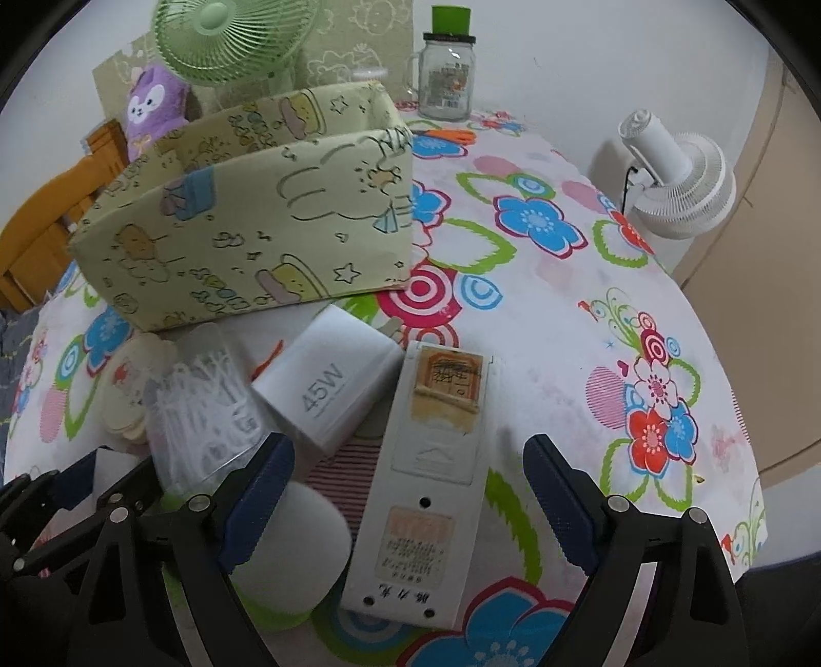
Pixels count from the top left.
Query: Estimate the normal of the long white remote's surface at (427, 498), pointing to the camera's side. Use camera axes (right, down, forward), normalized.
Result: (0.01, -0.54, -0.84)
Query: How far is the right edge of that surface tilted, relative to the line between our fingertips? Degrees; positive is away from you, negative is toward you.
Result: 0
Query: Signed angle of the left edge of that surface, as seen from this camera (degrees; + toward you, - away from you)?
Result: 4
